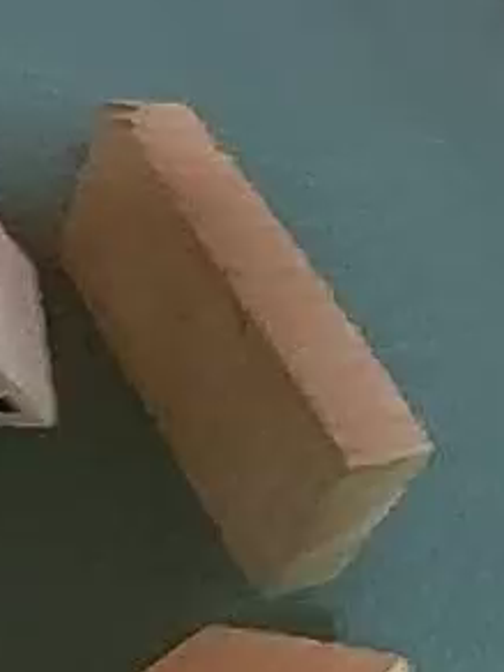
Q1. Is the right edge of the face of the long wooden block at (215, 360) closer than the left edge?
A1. yes

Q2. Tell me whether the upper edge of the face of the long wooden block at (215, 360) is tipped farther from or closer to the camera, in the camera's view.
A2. closer

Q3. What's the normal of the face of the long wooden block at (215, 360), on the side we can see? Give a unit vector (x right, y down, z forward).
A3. x=-0.78, y=0.14, z=-0.61

